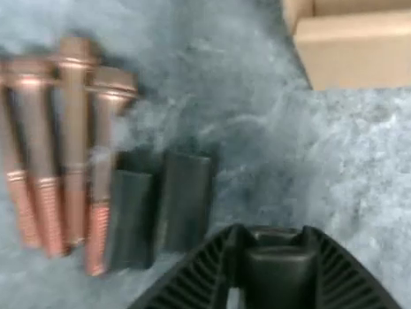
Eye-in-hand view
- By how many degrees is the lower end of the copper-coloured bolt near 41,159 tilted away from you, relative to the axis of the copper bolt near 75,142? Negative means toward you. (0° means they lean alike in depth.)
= -6
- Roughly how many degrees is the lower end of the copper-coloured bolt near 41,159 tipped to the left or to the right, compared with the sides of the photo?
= To the right by 8 deg
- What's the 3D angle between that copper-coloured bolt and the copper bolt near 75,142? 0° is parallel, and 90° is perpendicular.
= 9 deg
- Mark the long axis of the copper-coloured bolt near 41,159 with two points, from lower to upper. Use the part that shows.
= 55,256 and 28,57
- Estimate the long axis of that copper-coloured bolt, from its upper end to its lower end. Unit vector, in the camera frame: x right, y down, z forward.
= x=0.11, y=0.99, z=0.01
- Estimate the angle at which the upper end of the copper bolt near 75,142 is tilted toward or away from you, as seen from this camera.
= Toward me by 3 deg
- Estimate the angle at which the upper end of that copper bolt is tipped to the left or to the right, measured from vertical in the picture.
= 0 deg
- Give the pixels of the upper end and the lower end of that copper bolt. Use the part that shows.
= 75,37 and 75,244
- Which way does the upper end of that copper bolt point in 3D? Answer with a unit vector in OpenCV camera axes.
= x=0.03, y=-1.00, z=-0.07
